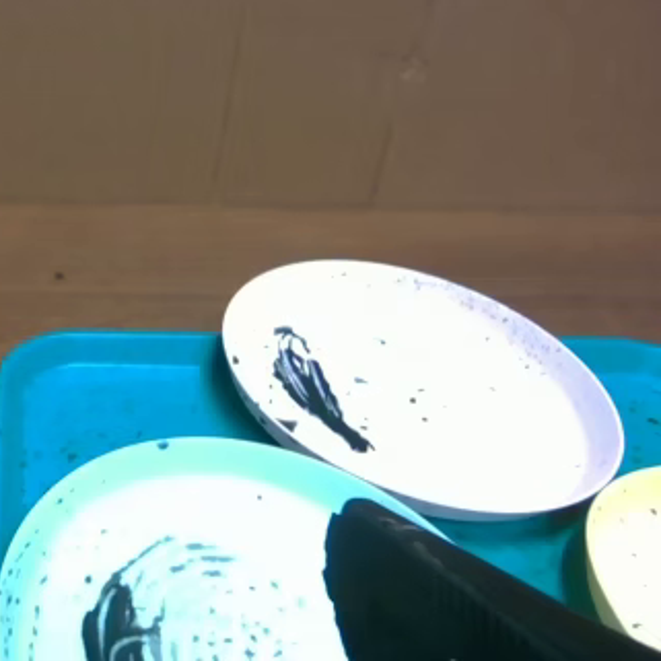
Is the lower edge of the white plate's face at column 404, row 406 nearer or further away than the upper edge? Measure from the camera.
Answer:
nearer
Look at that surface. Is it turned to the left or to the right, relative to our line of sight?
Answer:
right
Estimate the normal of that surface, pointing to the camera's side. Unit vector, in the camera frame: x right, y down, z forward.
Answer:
[0.31, -0.74, -0.59]
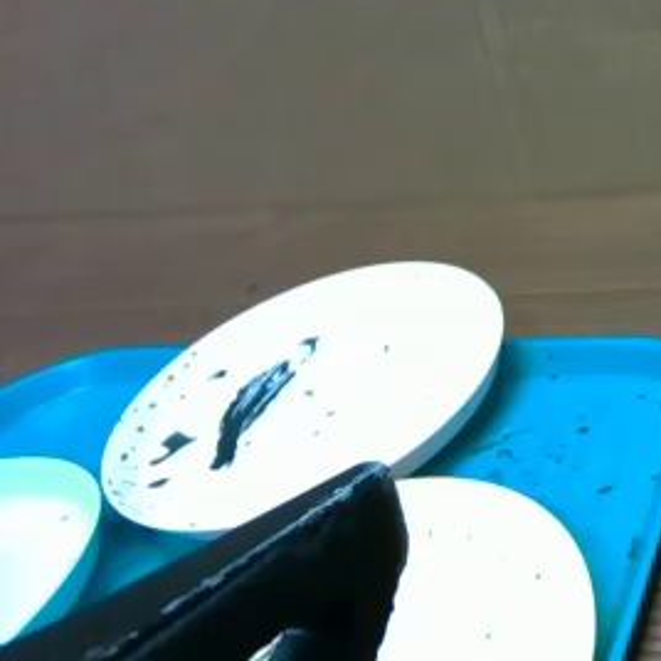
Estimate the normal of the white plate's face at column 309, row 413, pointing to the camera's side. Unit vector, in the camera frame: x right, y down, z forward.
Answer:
[-0.37, -0.75, -0.54]
